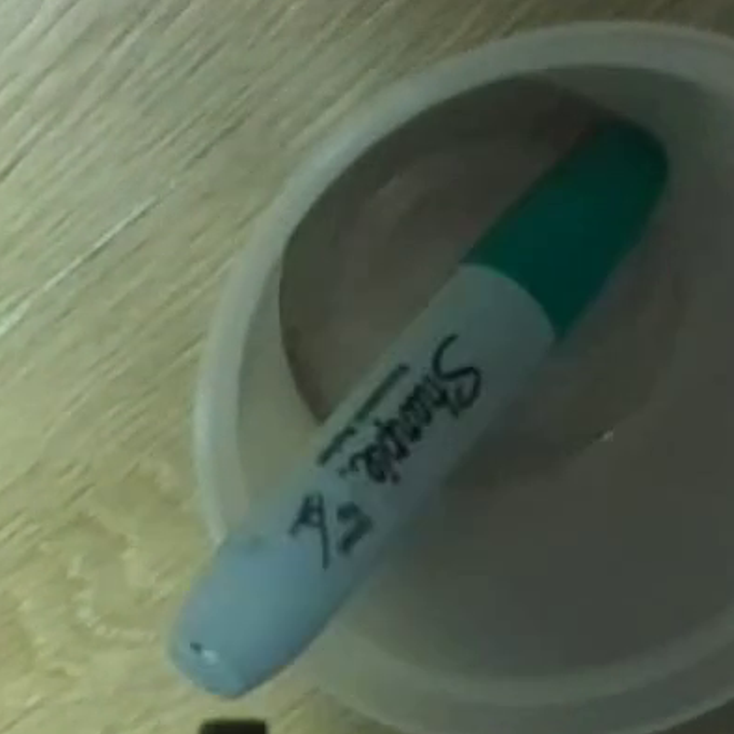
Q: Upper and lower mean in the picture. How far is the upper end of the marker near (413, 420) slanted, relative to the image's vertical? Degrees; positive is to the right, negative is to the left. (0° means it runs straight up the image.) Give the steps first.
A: Ends: upper (641, 127); lower (204, 690)
Result: 38
